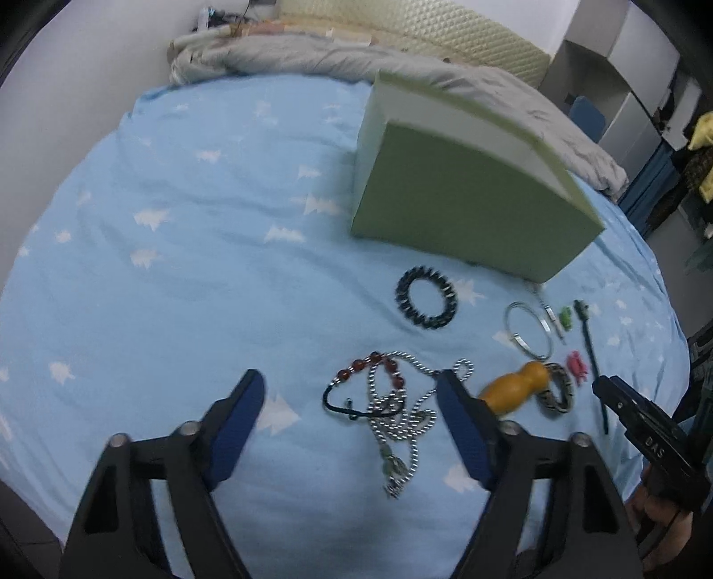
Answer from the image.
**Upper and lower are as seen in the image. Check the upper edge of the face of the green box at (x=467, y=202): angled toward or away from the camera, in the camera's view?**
Toward

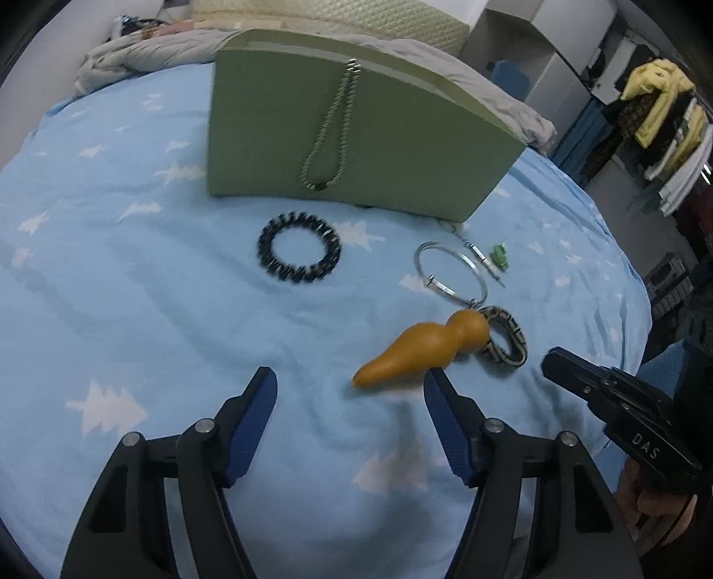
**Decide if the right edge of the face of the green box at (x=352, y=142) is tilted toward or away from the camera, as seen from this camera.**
Away

